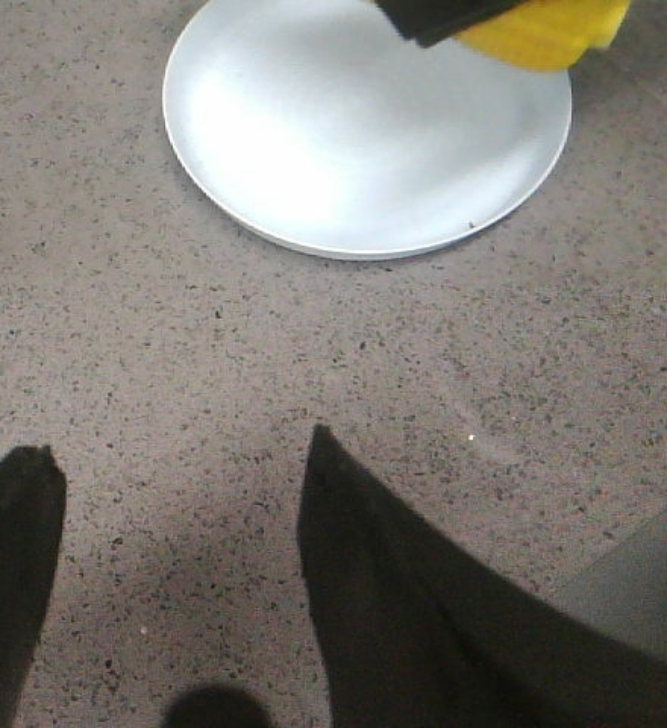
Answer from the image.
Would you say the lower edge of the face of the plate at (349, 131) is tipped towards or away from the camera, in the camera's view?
towards

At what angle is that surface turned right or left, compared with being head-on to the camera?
right by 8°

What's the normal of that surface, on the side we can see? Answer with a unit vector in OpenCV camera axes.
x=0.11, y=-0.42, z=-0.90

